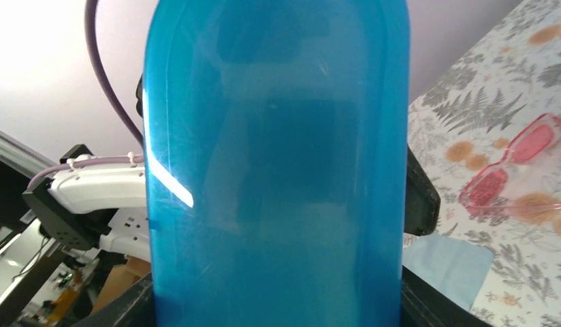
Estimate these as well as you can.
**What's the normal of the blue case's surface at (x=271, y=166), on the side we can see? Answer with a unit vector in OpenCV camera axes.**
(-0.05, 0.05, -1.00)

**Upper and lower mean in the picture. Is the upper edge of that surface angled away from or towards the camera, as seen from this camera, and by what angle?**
towards the camera by 4°

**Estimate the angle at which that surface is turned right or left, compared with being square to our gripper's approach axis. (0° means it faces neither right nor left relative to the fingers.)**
left by 2°

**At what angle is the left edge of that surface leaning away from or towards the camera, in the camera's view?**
away from the camera by 4°

